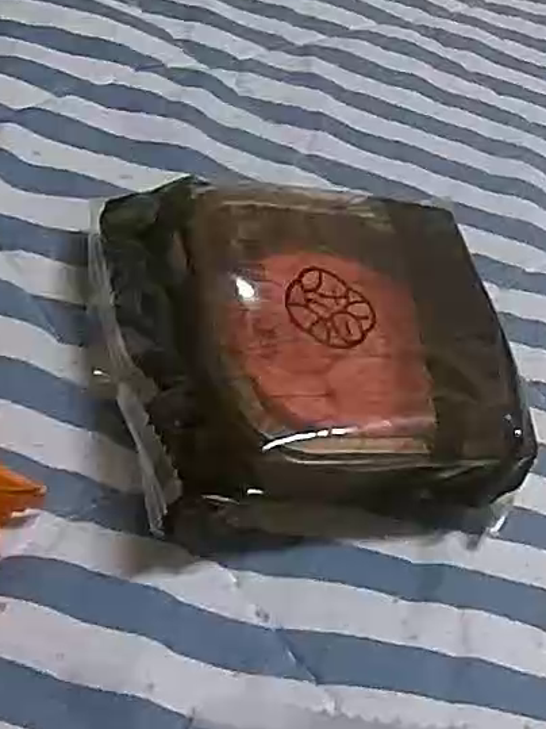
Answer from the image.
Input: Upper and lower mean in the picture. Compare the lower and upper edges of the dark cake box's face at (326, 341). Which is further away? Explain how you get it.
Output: Normal (right, down, forward): (0.30, -0.57, -0.77)
Result: upper
